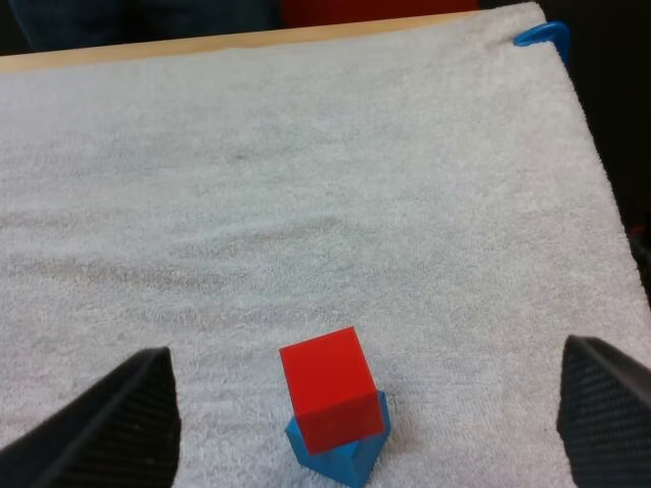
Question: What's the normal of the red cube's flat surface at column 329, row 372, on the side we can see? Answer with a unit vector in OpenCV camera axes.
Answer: [-0.13, -0.66, -0.74]

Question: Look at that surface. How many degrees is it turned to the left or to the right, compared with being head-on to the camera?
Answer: Left by 8°

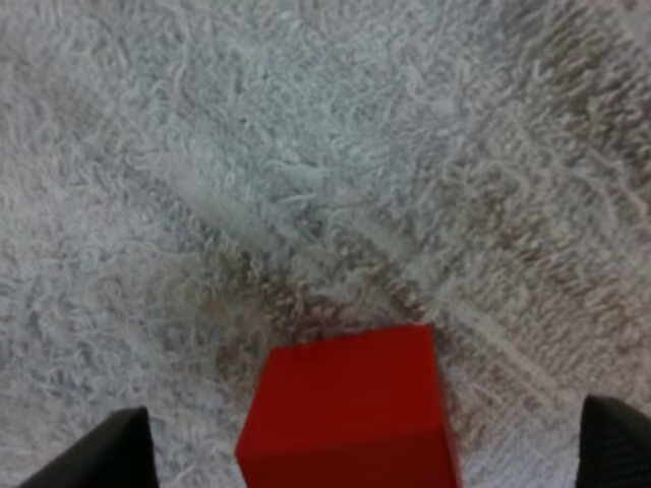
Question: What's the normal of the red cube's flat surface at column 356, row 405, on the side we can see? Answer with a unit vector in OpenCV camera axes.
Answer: [-0.19, -0.92, -0.35]

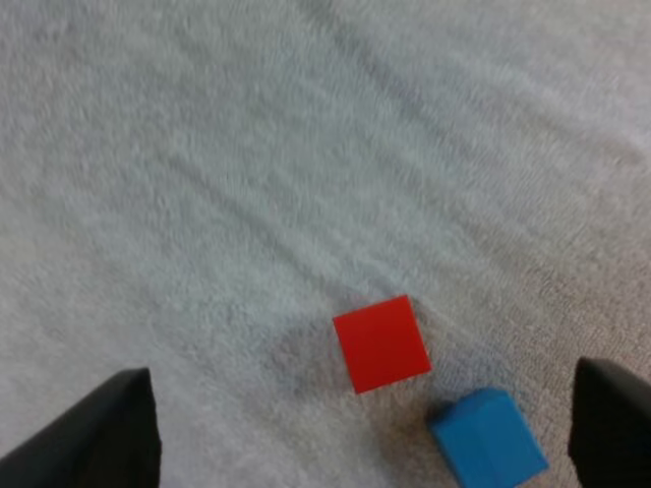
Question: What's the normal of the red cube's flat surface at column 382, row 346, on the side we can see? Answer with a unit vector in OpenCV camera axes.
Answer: [-0.02, -0.15, -0.99]

